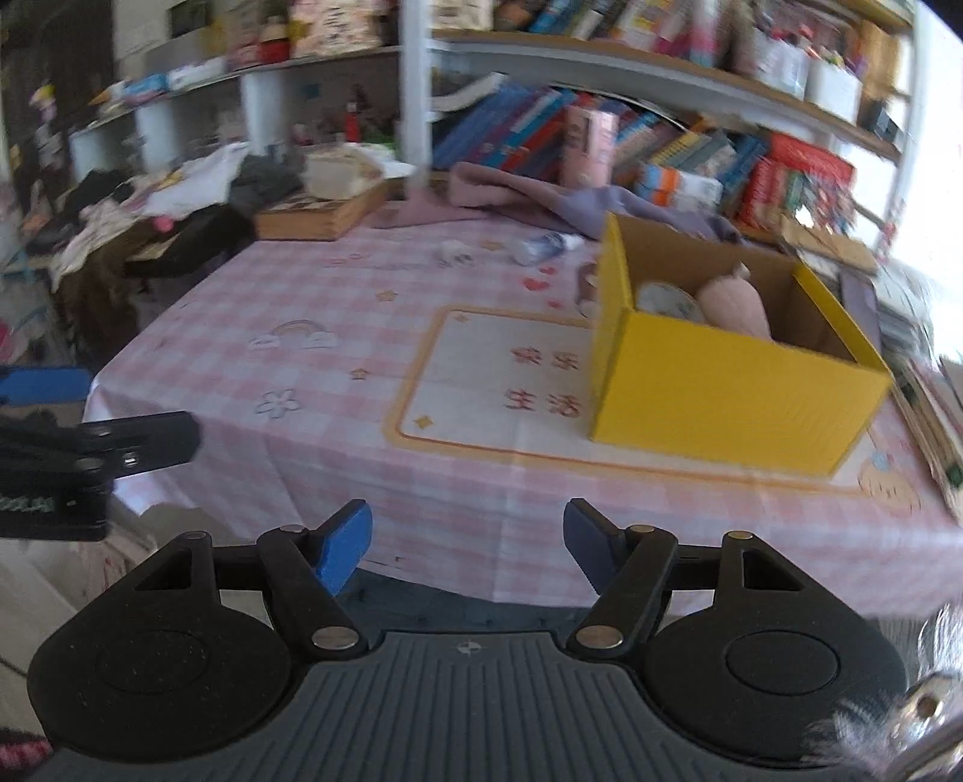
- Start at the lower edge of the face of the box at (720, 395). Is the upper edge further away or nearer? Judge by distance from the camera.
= nearer
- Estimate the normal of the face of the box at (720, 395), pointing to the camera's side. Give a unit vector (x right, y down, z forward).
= [-0.20, 0.64, -0.74]
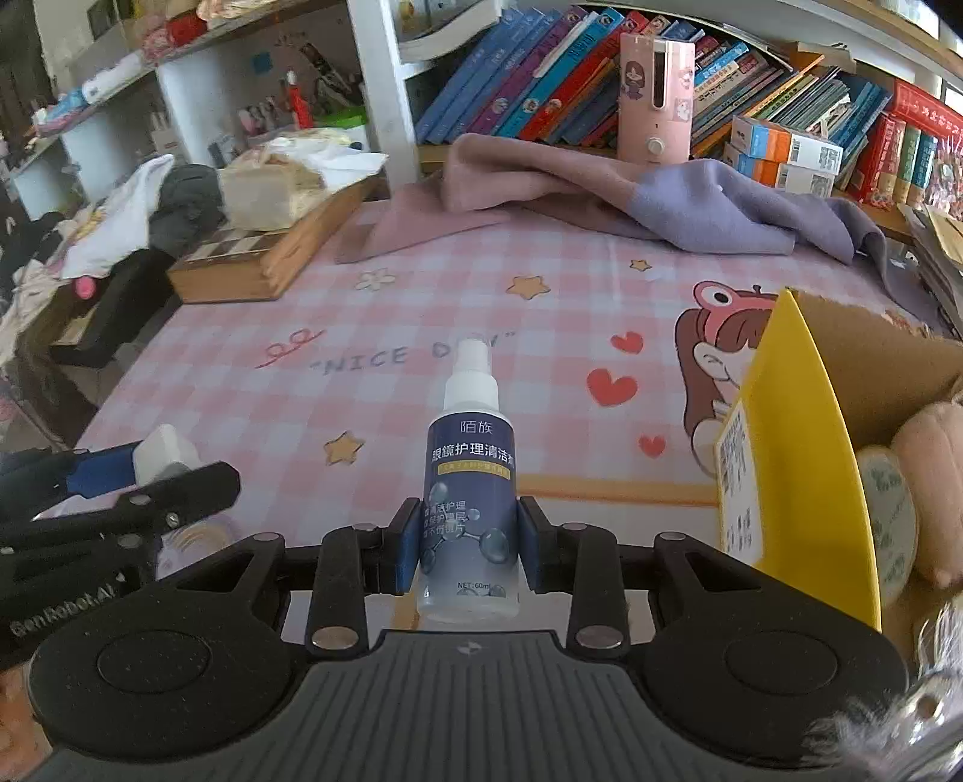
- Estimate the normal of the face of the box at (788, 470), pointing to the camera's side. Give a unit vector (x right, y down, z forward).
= [-0.98, -0.11, 0.19]
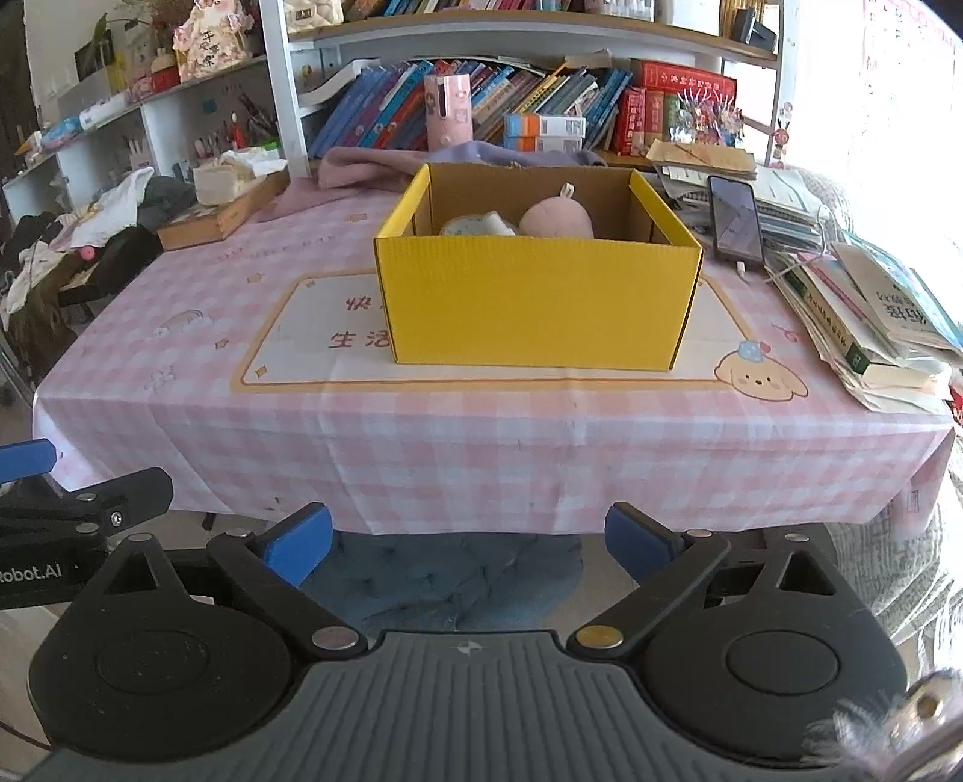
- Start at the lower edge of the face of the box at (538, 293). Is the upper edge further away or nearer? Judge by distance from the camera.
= nearer
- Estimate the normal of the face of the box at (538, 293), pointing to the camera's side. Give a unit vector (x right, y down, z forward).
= [-0.06, 0.70, -0.71]
